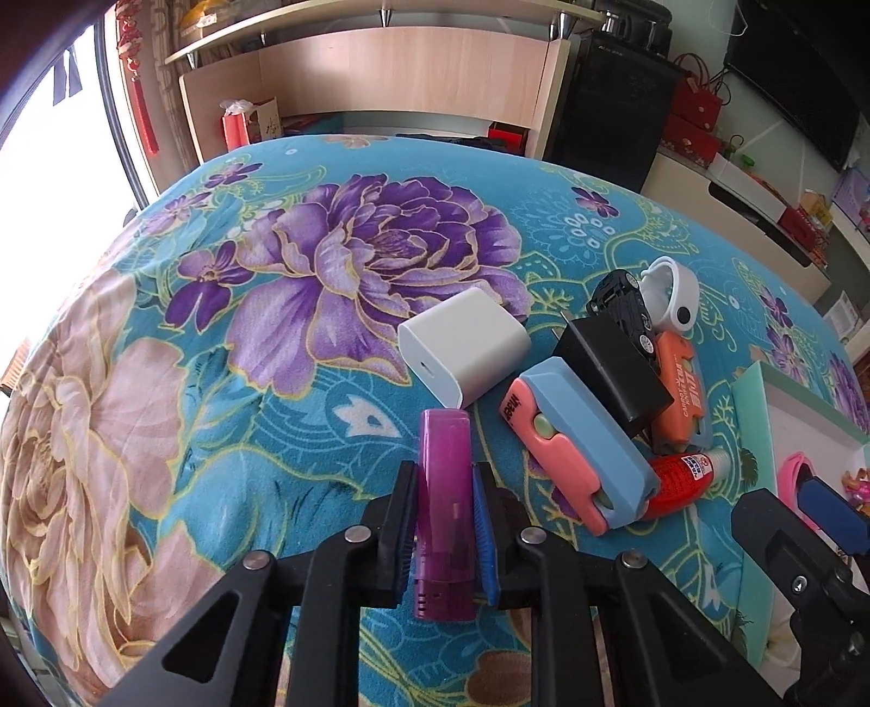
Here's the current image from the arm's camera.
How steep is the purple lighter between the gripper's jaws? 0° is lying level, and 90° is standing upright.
2 degrees.
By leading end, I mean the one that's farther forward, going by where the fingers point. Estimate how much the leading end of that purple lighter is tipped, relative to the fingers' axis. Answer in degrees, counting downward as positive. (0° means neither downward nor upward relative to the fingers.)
-47
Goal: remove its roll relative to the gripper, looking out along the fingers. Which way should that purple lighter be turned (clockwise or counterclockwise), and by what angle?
Turn it CCW by 1 degree.
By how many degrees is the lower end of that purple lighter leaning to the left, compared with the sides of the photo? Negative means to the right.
1
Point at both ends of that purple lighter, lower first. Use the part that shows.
(444, 621) and (446, 409)
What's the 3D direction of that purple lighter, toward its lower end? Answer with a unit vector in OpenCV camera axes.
x=-0.02, y=0.84, z=-0.54
